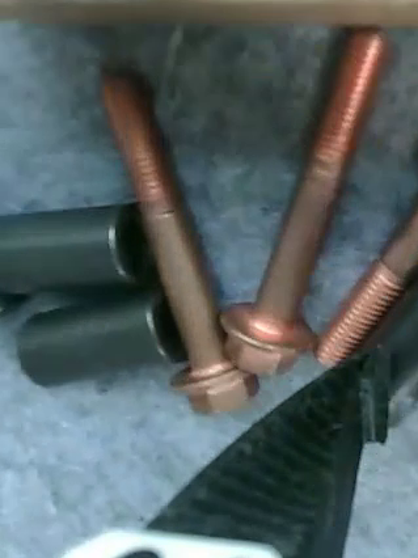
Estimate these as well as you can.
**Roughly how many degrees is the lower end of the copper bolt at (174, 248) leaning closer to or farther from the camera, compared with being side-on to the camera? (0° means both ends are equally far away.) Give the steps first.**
Ends: lower (223, 412); upper (121, 73)
Axis, upper to lower (right, down, forward): [0.27, 0.96, 0.08]
Result: 1 degree farther from the camera

